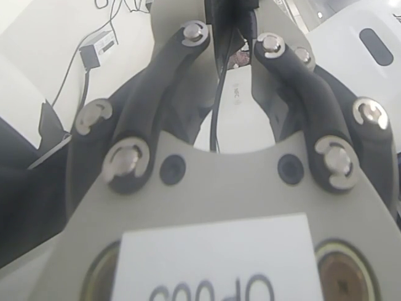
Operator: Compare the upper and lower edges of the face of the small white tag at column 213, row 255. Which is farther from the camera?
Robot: The upper edge.
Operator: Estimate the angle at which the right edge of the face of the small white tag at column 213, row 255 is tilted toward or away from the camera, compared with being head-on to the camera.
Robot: 5 deg toward the camera.
